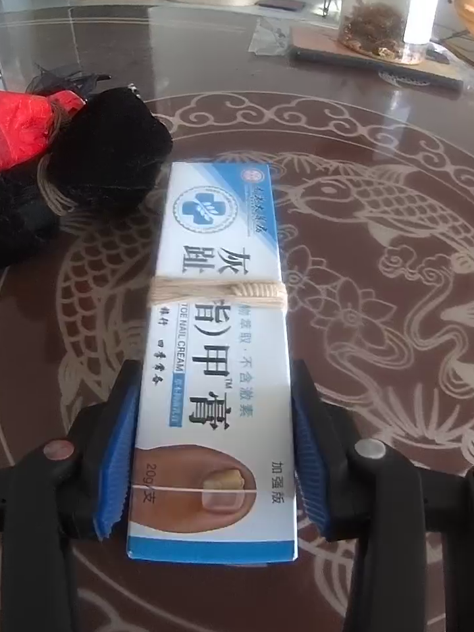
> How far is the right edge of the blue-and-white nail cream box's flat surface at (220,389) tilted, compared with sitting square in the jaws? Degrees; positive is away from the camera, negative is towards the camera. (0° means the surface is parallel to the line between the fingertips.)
0
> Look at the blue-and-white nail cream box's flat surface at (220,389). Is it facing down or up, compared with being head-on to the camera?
up
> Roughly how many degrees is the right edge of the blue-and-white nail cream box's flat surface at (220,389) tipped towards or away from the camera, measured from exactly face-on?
away from the camera by 2 degrees
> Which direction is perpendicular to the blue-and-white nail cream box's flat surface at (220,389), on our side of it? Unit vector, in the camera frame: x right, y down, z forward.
(0.06, -0.52, -0.85)
